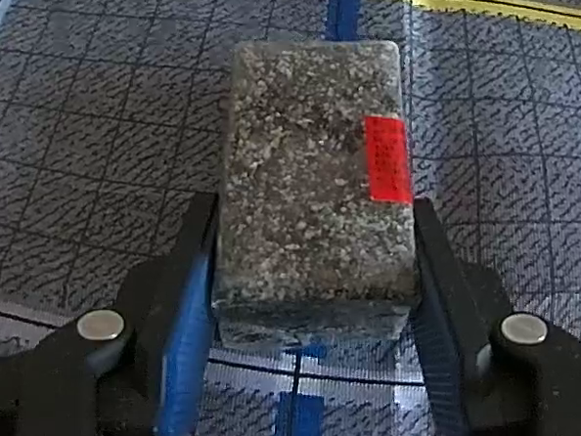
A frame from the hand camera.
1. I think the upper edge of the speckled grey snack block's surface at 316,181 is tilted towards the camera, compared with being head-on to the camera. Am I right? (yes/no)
No
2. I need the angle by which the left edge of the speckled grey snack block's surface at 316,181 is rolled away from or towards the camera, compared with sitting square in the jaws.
Away from the camera by 1 degree
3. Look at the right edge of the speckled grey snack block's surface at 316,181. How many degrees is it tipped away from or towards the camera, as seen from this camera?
Towards the camera by 1 degree
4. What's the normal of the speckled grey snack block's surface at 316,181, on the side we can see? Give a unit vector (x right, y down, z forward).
(-0.05, -0.39, -0.92)
